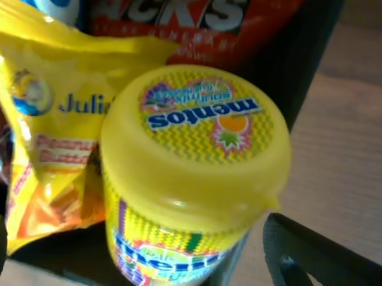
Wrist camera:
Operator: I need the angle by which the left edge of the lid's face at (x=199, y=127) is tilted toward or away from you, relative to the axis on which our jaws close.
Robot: toward me by 1°
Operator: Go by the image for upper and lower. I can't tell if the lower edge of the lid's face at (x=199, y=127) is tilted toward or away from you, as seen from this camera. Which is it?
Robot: toward me
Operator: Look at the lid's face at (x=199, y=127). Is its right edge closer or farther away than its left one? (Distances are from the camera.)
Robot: farther away
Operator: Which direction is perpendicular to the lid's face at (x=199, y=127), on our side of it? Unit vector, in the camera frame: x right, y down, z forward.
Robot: x=0.21, y=-0.50, z=-0.84
